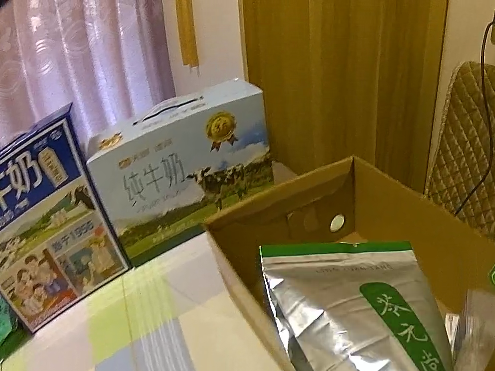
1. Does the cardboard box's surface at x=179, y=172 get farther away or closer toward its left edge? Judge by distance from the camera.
Closer.
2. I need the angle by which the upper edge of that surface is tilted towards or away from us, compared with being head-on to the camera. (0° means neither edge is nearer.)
21° towards us.
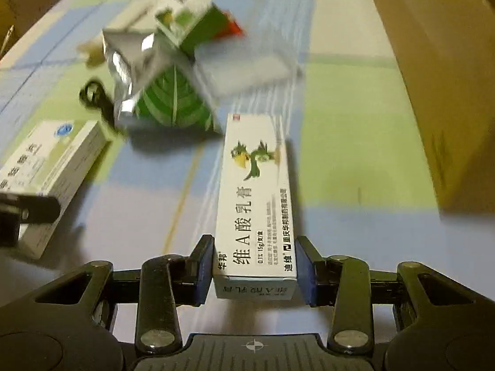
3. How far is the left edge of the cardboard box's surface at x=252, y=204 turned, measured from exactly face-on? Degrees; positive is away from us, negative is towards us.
-1
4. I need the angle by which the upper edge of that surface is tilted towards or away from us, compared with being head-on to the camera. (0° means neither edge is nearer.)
38° away from us.
